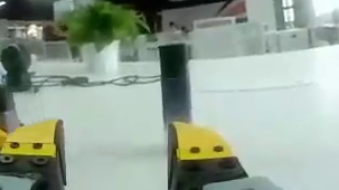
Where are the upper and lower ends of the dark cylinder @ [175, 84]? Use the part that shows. [172, 44] and [177, 125]
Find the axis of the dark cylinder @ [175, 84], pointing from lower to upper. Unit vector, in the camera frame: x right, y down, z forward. [-0.07, -0.98, -0.21]
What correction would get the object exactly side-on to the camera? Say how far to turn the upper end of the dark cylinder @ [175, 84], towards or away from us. Turn it away from us by 10°
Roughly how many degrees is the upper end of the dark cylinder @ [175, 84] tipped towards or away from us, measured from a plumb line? Away from us by 3°
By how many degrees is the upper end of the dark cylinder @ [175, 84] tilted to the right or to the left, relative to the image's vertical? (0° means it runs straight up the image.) To the left by 3°
